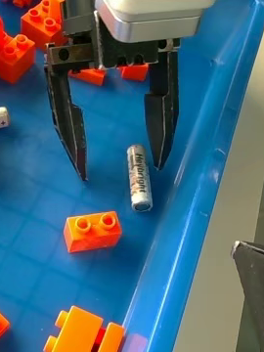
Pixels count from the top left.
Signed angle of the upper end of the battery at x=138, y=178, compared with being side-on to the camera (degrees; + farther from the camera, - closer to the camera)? 34
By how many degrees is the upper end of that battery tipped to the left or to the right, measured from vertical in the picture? 8° to the left
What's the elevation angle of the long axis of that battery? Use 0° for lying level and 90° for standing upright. 1°
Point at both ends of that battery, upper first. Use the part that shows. x=134, y=144 and x=143, y=211
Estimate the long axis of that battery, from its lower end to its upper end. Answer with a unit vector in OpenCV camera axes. [-0.11, -0.82, 0.56]
